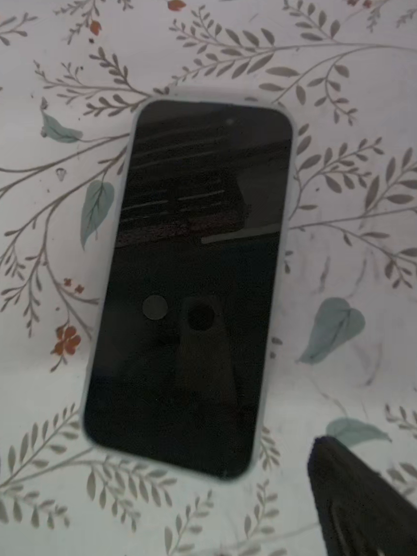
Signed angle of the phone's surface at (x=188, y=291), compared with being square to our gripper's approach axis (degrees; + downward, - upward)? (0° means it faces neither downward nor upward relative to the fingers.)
-35
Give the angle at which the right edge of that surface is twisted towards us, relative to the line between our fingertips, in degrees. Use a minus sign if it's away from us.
8
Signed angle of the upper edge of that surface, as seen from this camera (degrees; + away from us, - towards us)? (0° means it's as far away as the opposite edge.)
5
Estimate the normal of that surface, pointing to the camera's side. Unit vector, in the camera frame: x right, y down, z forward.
x=0.03, y=-0.12, z=-0.99
